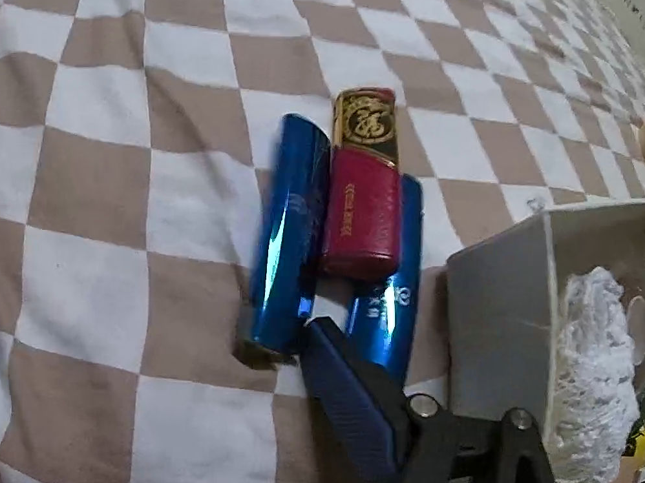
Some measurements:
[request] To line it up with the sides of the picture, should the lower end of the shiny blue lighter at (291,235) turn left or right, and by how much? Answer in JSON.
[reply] {"turn": "right", "degrees": 9}
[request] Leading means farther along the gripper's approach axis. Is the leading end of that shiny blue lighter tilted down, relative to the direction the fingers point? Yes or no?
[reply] no
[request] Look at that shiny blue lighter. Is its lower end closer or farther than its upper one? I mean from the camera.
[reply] closer
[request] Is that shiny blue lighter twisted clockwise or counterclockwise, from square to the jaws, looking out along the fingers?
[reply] clockwise
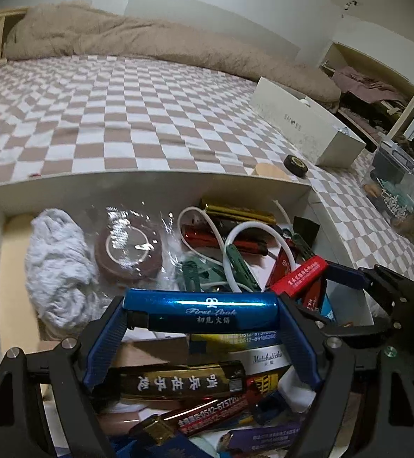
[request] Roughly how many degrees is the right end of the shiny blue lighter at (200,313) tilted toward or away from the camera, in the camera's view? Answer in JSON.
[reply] {"direction": "away", "degrees": 1}
